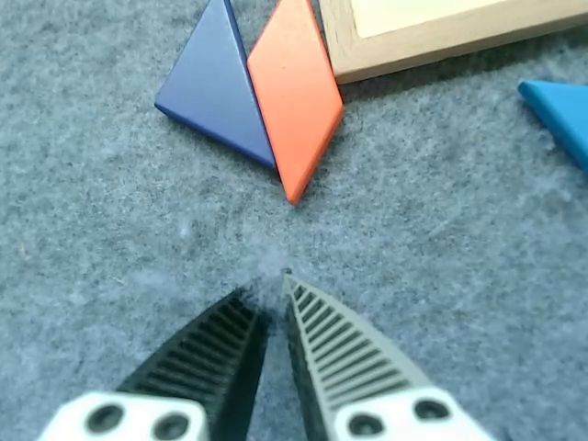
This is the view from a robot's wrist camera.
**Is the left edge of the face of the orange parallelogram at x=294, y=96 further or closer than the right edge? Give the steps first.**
Normal (right, down, forward): x=-0.14, y=-0.06, z=-0.99
Result: Further.

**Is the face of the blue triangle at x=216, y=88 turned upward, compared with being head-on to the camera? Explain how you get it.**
Normal (right, down, forward): x=-0.15, y=-0.08, z=-0.98
Result: Yes.

